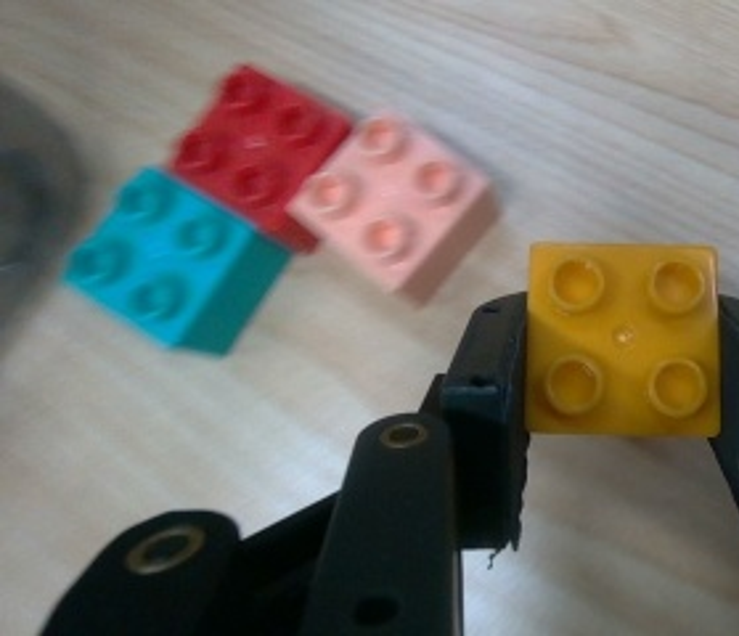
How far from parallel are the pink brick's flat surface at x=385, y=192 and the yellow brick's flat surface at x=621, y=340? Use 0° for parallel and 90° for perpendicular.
7 deg

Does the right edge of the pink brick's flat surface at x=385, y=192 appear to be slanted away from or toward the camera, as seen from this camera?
Toward

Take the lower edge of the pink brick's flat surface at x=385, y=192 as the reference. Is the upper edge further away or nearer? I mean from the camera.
Further away

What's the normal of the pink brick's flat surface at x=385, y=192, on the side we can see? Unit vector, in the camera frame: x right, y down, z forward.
(-0.34, -0.16, -0.93)

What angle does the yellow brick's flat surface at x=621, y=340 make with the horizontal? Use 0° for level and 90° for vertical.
9 deg

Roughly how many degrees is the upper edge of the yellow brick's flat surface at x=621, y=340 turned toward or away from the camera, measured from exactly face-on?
0 deg

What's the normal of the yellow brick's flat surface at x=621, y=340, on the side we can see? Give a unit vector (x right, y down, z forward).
(-0.33, -0.04, -0.94)

